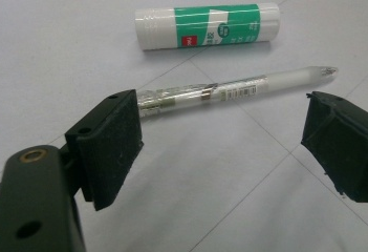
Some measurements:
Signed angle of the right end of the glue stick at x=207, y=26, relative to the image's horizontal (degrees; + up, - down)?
3
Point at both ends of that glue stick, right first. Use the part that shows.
x=279, y=23 and x=136, y=30
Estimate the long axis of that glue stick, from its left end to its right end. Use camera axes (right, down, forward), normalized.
x=1.00, y=-0.08, z=-0.02
